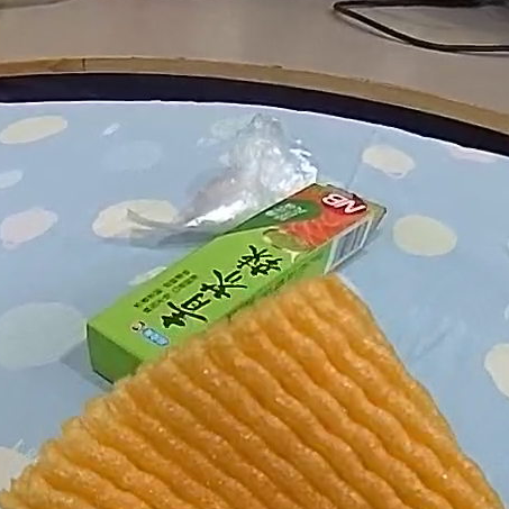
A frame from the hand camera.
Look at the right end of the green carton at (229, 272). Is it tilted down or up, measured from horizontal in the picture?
Up.
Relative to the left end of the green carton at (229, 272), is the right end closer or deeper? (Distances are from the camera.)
Deeper.
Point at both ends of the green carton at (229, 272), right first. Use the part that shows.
(378, 197) and (88, 360)
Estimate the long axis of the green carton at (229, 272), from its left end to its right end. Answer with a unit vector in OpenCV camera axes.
[0.70, -0.39, 0.60]
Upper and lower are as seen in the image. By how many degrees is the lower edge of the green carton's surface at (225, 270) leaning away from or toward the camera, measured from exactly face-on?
51 degrees toward the camera.
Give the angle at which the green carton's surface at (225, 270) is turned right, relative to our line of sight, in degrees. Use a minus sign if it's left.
2
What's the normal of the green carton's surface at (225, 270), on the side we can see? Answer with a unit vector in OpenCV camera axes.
[0.06, -0.79, -0.61]
